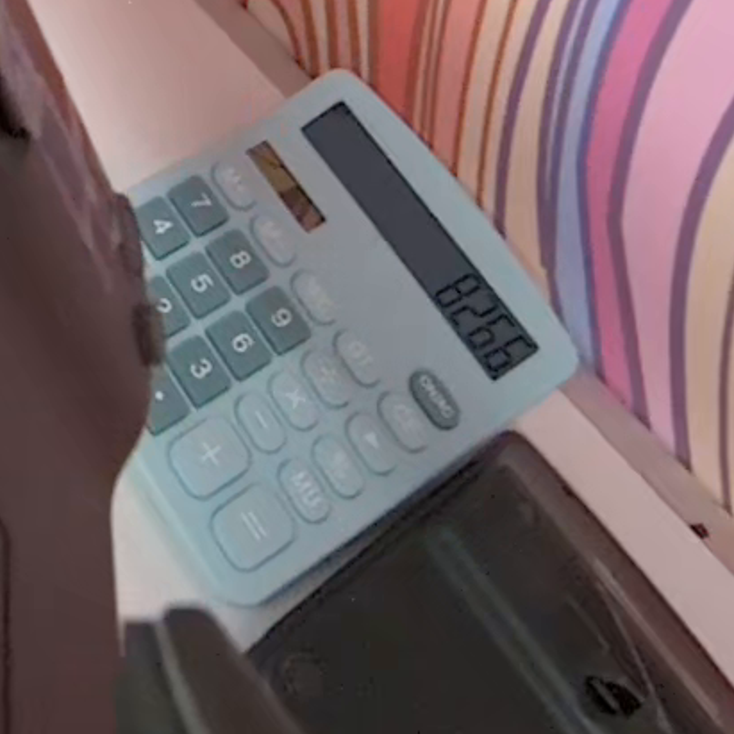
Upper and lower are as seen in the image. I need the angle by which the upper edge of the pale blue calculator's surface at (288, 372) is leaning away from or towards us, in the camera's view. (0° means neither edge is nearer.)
away from us by 20 deg
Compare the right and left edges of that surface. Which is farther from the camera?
the right edge
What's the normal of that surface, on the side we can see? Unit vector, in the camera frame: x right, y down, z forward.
(0.42, -0.33, -0.85)
